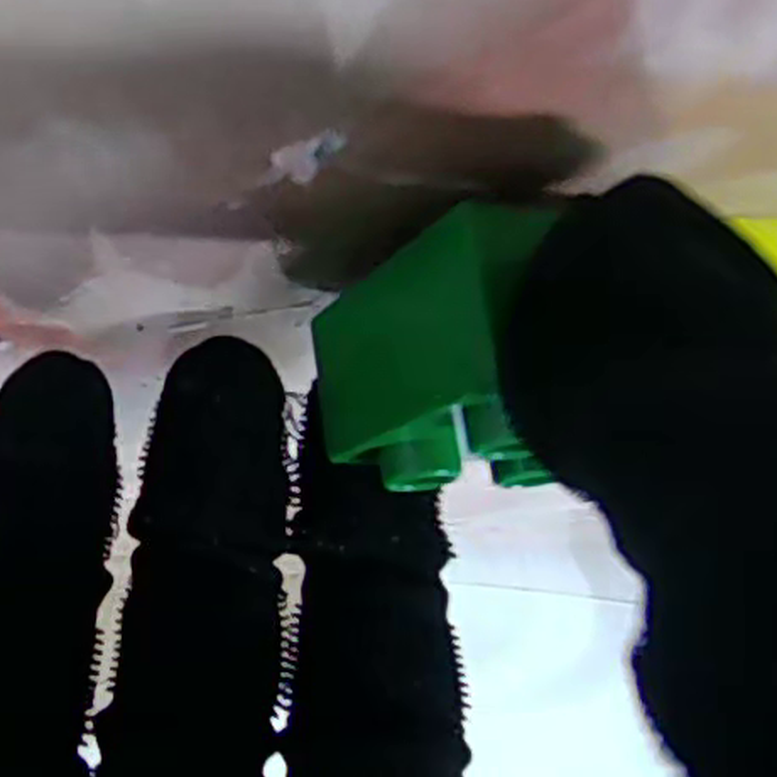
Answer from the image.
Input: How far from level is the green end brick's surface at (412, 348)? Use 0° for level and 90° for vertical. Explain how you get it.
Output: Normal (right, down, forward): [-0.74, 0.06, -0.67]
Up: [0.20, 0.94, -0.28]
Result: 84°
